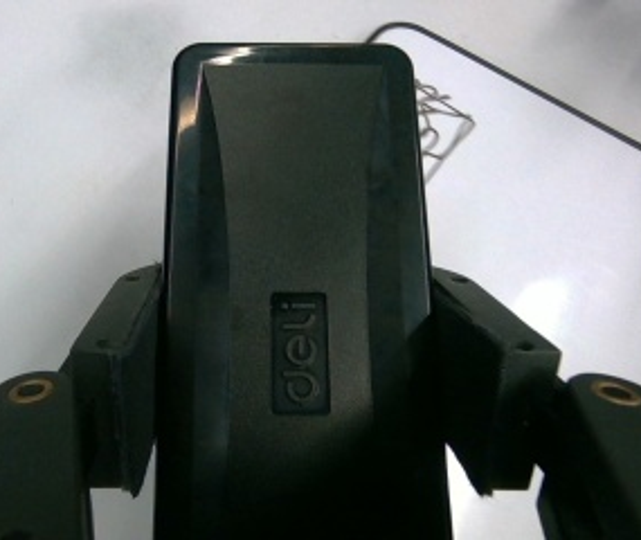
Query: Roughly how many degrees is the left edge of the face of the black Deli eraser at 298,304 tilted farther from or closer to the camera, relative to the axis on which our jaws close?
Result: closer to the camera by 1 deg
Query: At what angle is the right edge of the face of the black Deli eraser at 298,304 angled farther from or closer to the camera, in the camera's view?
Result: farther from the camera by 7 deg
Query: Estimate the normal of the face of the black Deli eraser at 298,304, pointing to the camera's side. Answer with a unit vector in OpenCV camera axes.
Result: (0.17, -0.20, -0.97)
